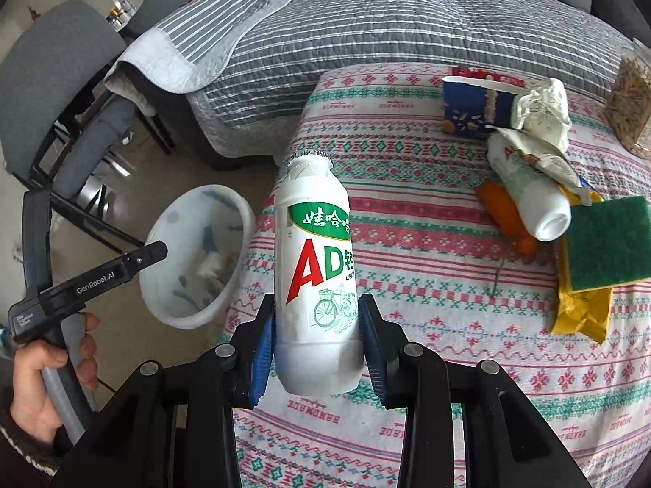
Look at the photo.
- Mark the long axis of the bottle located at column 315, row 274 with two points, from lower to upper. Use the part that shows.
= column 323, row 395 and column 309, row 153
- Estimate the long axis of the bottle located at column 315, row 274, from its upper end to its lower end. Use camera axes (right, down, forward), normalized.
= x=0.07, y=0.95, z=-0.31
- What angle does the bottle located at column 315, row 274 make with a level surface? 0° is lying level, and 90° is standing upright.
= 7 degrees
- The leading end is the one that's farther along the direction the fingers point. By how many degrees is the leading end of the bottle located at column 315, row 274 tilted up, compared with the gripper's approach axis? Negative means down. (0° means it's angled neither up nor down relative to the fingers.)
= 55
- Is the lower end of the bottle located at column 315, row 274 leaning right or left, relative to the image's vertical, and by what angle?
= Right by 3 degrees
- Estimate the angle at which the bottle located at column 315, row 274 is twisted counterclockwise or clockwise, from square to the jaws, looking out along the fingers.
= Counterclockwise by 4 degrees
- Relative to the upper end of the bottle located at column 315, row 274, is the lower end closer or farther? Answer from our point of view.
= Closer
